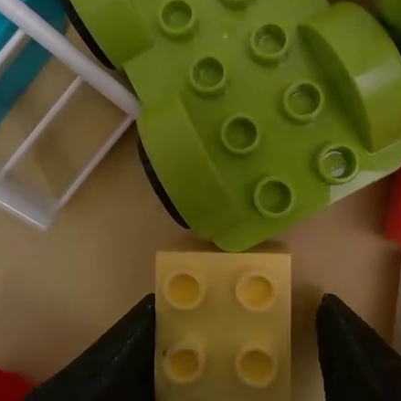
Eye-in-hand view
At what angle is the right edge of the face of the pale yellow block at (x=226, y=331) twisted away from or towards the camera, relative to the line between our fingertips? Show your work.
Normal (right, down, forward): x=-0.10, y=-0.06, z=-0.99
Line between the fingertips: x=0.99, y=0.00, z=-0.11
Result: 0°

